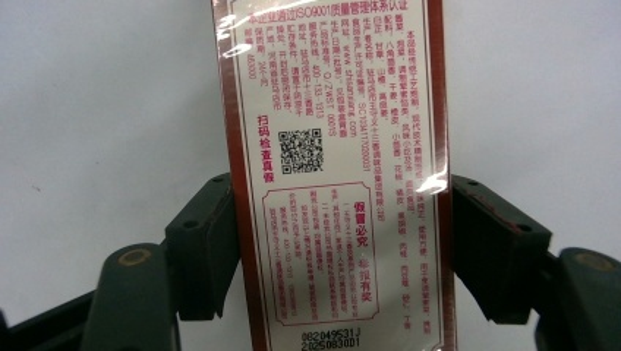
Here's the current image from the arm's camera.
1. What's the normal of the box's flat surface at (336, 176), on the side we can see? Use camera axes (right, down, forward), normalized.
x=-0.02, y=0.11, z=-0.99
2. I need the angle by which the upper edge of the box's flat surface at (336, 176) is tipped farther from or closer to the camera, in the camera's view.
7 deg closer
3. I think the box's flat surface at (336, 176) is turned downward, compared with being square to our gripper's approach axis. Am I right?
No
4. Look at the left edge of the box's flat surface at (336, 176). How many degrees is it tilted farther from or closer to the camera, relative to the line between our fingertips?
1 deg farther
